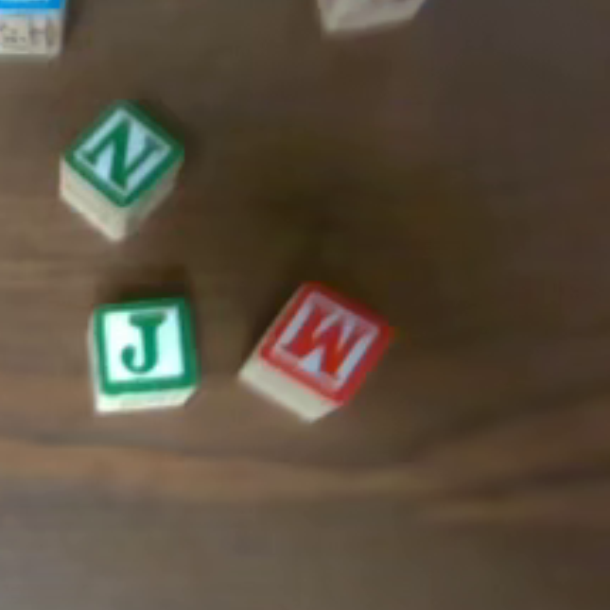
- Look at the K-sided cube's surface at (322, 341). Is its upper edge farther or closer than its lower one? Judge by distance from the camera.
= farther
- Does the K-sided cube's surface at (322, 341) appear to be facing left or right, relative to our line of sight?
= right
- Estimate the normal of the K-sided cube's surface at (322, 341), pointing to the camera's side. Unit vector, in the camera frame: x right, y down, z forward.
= (0.22, -0.24, -0.94)
